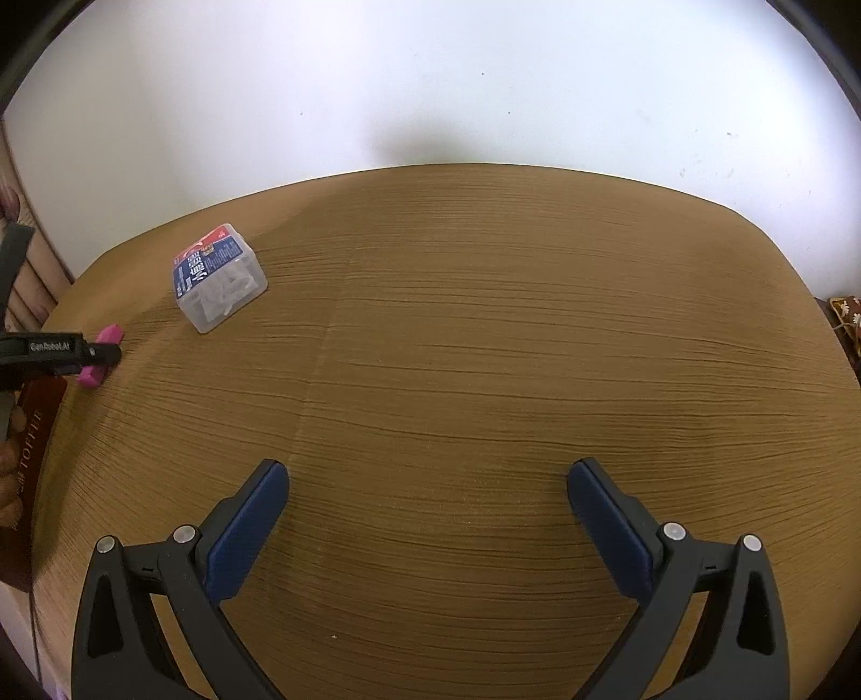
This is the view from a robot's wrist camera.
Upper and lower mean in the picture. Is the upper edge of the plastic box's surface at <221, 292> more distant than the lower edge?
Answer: No.
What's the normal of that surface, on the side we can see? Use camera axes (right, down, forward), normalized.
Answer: (0.68, 0.49, -0.54)
